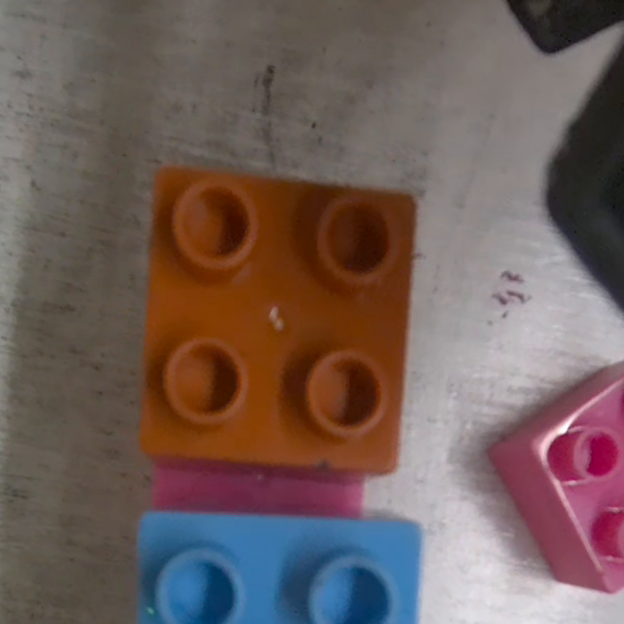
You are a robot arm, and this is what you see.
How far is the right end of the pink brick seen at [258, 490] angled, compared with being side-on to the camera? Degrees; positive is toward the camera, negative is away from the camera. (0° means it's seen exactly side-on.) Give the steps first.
Ends: right [362, 497]; left [153, 483]
Axis, left to right (right, down, forward): x=0.99, y=0.08, z=0.07
Result: -1

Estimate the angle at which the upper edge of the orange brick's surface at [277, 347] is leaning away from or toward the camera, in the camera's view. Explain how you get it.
Normal (right, down, forward): x=0.11, y=-0.27, z=-0.96
Result: 13° away.

